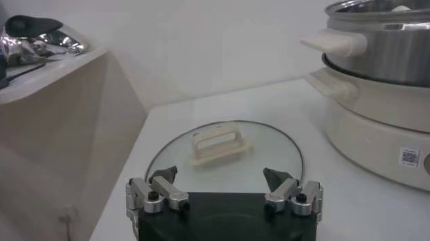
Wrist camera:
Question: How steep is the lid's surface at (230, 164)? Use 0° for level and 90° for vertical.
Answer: 1°.

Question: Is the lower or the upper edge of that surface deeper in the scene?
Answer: The upper edge.

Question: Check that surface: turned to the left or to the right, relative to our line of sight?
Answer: To the left.

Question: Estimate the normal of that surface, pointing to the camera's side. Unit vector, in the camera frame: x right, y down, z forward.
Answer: x=-0.17, y=-0.84, z=-0.52

